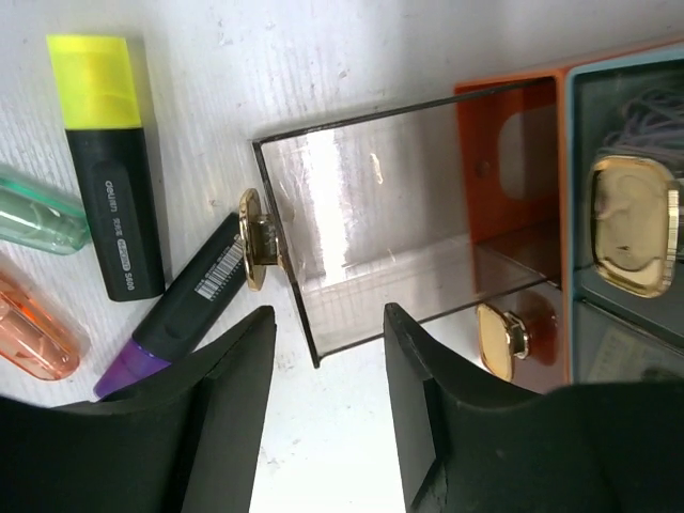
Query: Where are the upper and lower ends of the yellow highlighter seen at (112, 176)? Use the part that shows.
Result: (80, 35) and (139, 299)
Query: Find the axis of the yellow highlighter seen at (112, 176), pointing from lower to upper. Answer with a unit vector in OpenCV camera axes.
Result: [-0.03, -0.93, -0.36]
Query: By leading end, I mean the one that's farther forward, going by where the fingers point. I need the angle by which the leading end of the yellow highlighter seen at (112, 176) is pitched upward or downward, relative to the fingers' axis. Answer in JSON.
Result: {"direction": "up", "degrees": 62}
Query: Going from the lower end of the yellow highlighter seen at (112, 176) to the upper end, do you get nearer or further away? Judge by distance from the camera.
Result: nearer
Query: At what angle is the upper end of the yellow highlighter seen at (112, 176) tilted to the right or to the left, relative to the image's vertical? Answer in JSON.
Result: {"direction": "left", "degrees": 13}
